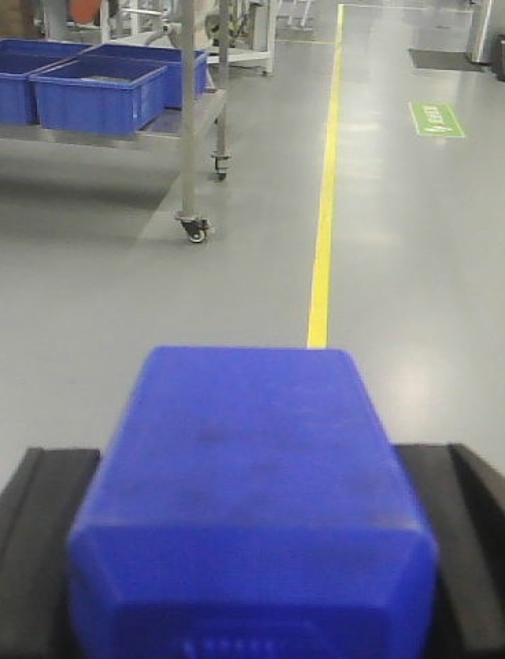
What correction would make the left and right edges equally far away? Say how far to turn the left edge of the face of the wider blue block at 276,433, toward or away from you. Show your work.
Normal (right, down, forward): x=0.02, y=-0.91, z=-0.42
Result: turn it 4 degrees away from me
